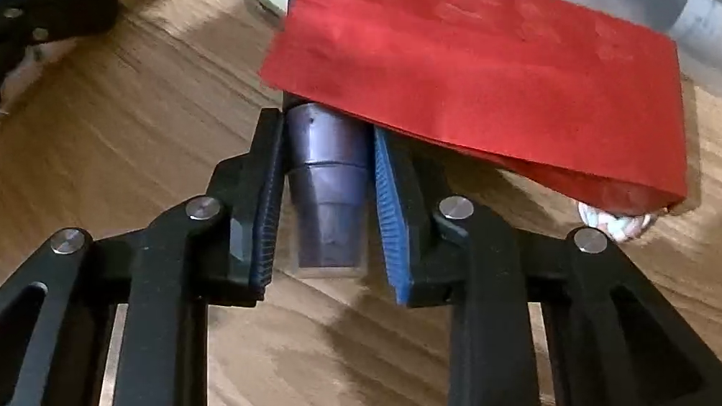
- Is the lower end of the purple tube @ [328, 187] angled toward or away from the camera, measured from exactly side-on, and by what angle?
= 4 degrees toward
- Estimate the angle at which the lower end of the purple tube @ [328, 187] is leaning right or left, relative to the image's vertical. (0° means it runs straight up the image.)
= 1 degree right
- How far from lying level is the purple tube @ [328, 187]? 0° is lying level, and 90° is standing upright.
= 13 degrees
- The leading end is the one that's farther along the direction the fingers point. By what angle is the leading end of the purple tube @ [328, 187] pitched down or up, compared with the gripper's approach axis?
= 49 degrees up
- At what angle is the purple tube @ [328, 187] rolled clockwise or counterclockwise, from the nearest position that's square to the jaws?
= 1 degree counterclockwise
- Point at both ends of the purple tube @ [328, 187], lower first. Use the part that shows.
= [329, 272] and [326, 102]
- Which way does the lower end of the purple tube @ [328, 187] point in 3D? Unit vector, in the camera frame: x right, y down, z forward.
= (0.04, 1.00, -0.04)
